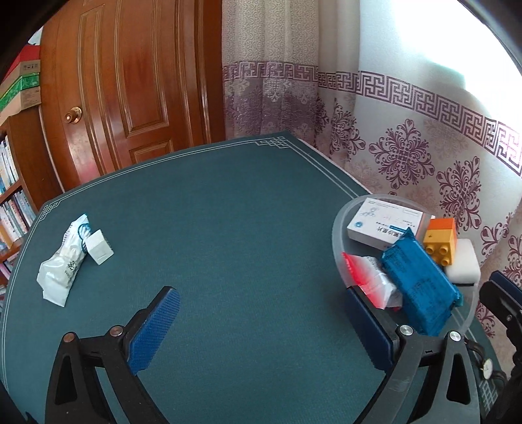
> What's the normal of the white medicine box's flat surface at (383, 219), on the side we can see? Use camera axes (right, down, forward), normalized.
x=-0.43, y=-0.73, z=-0.53
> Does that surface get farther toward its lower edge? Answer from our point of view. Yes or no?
no
